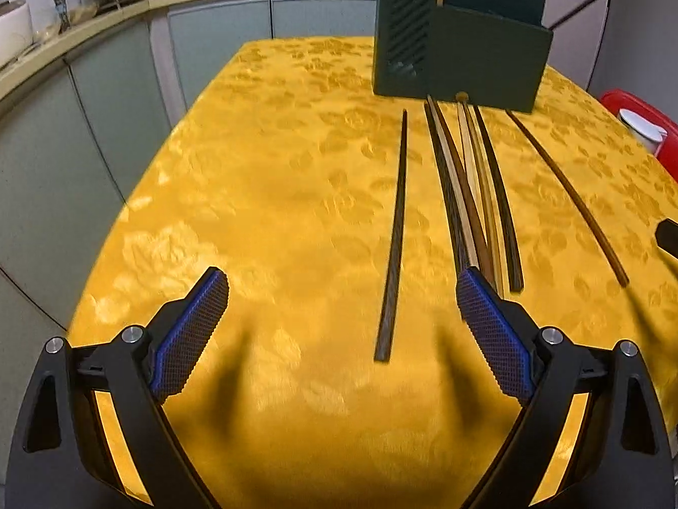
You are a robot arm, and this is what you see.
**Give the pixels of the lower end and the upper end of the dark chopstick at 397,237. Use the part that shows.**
382,362 and 405,111

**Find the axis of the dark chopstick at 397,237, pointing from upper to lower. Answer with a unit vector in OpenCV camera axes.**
x=-0.20, y=0.78, z=-0.59

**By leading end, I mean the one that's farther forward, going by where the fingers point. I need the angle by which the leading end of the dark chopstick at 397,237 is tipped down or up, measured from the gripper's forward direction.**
26 degrees up

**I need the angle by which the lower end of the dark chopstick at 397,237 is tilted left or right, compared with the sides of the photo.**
5 degrees left

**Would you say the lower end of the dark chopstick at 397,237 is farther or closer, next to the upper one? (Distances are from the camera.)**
closer

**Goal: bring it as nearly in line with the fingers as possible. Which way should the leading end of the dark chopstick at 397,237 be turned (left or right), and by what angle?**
turn it 13 degrees left

